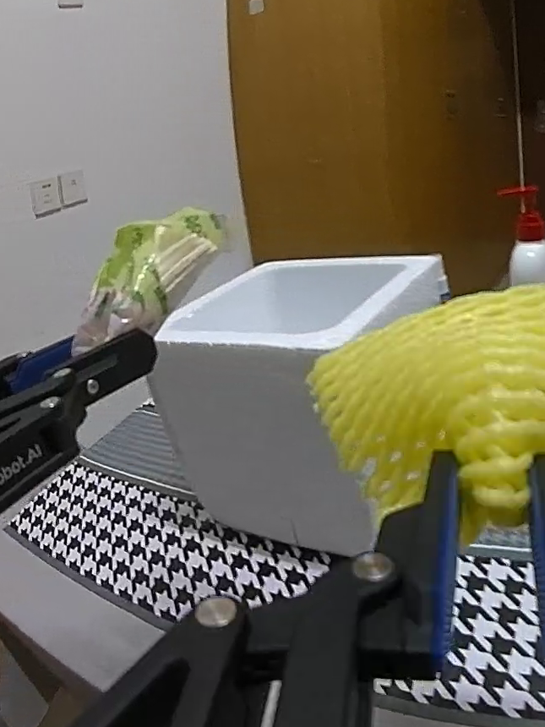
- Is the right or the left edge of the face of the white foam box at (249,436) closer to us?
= right
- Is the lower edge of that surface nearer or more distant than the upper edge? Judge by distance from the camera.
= more distant
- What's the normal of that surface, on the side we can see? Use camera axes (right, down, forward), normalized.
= (-0.56, 0.44, -0.70)
